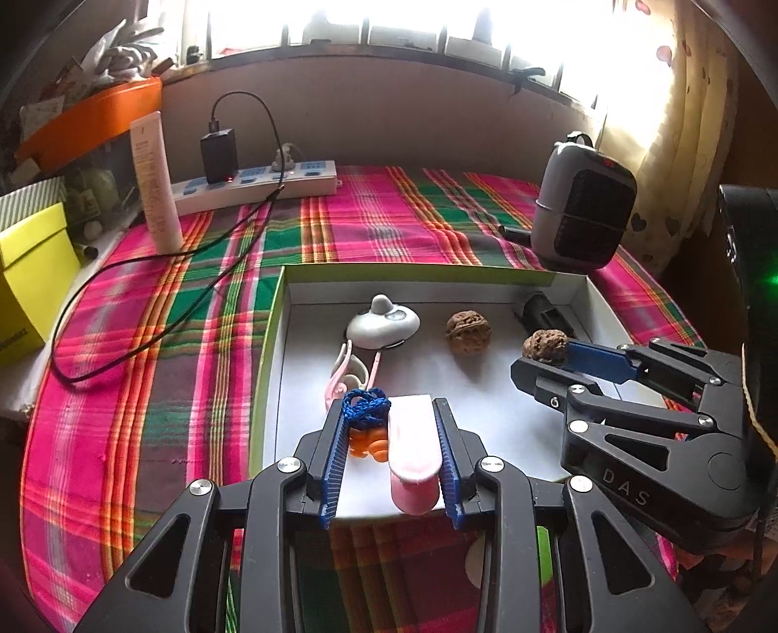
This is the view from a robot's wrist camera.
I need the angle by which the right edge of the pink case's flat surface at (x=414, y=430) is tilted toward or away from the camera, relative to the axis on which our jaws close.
2 degrees toward the camera
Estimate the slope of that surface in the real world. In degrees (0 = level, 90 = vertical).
15 degrees
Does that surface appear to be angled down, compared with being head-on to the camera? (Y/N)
N
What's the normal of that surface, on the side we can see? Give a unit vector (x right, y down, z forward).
x=-0.02, y=-0.85, z=-0.53
